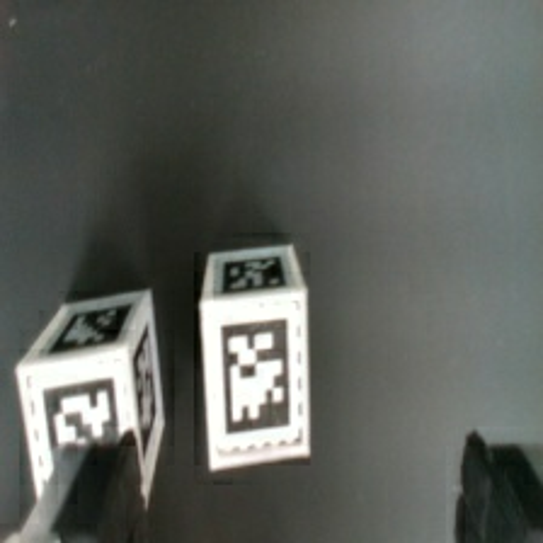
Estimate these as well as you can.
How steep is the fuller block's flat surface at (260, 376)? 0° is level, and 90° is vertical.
1 deg
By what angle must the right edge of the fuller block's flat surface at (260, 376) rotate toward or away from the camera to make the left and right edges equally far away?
Turn it 3 deg toward the camera
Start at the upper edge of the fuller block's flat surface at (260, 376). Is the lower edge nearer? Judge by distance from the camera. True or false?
False
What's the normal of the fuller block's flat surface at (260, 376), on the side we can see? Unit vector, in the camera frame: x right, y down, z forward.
[0.07, 0.26, -0.96]
